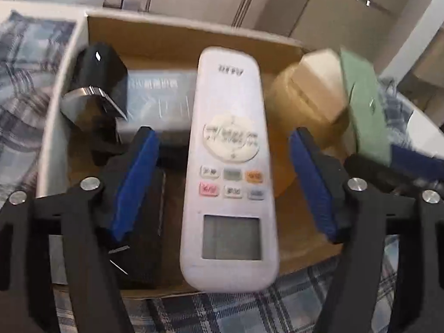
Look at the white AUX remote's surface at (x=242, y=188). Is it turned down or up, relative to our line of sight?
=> up
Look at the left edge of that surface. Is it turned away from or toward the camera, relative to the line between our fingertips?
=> toward
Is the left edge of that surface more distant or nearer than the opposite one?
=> nearer
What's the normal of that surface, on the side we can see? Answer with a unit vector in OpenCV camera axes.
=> (0.22, -0.43, -0.87)
